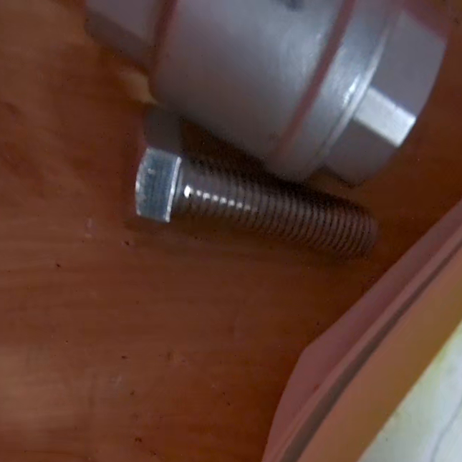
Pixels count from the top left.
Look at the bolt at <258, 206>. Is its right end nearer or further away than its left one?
Further away
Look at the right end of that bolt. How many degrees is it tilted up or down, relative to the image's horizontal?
Down by 14 degrees
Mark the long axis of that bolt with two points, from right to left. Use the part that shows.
<376, 236> and <135, 174>
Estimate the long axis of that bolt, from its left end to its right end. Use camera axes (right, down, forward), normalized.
[0.90, 0.17, 0.39]
